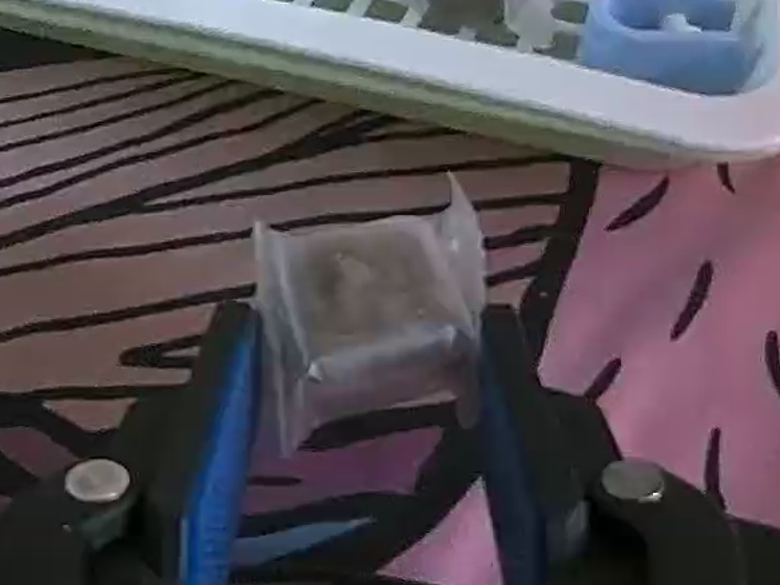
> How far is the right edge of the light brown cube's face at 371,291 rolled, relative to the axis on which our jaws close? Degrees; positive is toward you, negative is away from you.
-3
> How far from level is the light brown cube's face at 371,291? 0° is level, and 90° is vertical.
6 deg
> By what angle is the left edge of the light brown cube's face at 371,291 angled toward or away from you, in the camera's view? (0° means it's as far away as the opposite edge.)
Toward by 4 deg
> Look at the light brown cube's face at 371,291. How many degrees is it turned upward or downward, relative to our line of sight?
Up by 37 deg
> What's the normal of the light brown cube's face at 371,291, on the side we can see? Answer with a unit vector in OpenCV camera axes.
x=0.07, y=-0.59, z=-0.80
